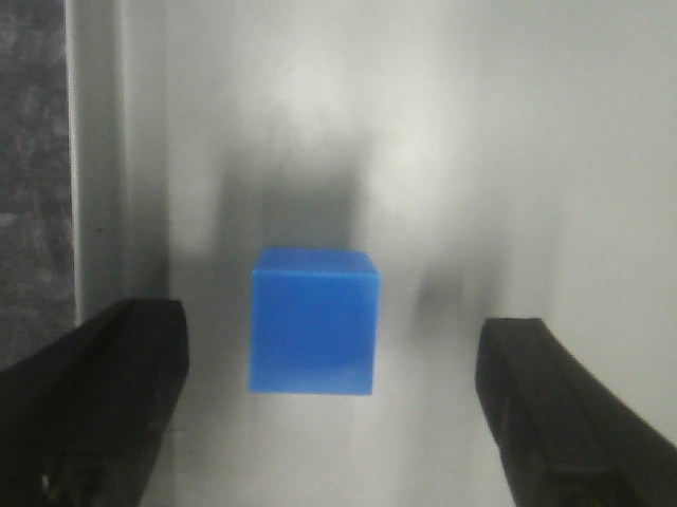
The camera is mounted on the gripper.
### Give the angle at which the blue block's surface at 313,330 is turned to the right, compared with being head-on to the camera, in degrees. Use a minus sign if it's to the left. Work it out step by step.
Normal (right, down, forward): x=0.07, y=0.15, z=-0.99
Result: 2

